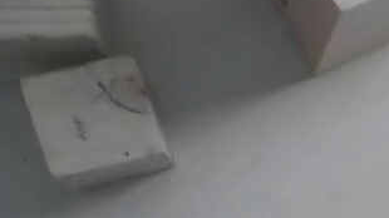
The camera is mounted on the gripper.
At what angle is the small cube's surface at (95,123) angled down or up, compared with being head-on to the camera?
11° up.

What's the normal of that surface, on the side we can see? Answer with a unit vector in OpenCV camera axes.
[-0.07, -0.22, -0.97]

